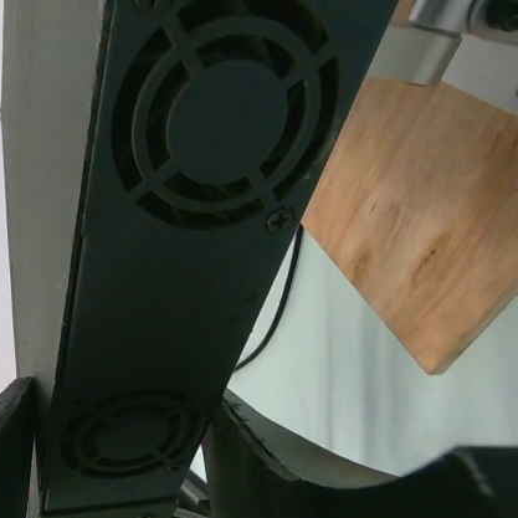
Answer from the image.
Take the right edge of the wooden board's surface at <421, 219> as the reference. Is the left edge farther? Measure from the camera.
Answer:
yes
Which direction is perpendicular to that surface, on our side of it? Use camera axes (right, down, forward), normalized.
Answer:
x=-0.85, y=-0.03, z=-0.53
